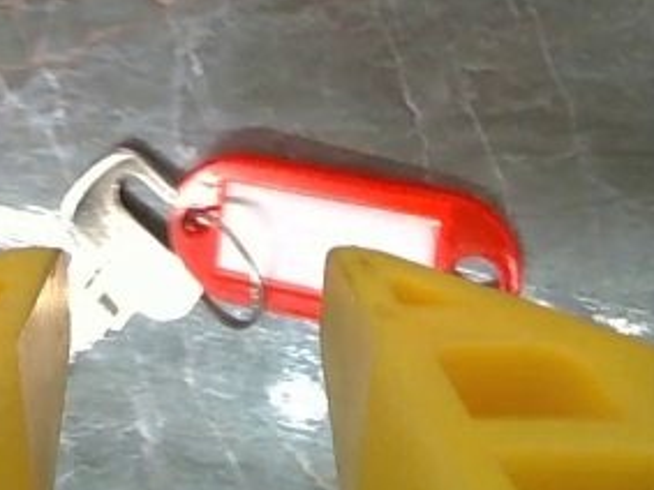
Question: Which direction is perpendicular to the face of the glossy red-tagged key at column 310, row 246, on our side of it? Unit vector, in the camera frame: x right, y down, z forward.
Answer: [-0.20, 0.32, -0.93]

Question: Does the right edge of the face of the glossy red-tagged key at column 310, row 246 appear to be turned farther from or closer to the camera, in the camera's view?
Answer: closer

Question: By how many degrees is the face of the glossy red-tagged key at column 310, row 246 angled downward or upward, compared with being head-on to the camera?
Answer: down by 19°

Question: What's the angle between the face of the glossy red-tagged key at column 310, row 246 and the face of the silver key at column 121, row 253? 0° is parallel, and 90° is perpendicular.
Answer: 4°

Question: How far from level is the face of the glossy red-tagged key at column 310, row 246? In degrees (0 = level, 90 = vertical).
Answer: 4°

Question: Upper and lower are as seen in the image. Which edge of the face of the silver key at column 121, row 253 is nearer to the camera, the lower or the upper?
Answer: upper

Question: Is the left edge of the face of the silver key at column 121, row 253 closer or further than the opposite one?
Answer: further

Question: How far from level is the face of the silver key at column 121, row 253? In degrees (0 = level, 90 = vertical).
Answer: 0°

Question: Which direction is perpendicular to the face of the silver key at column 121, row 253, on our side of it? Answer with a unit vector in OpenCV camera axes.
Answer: [-0.21, 0.39, -0.90]

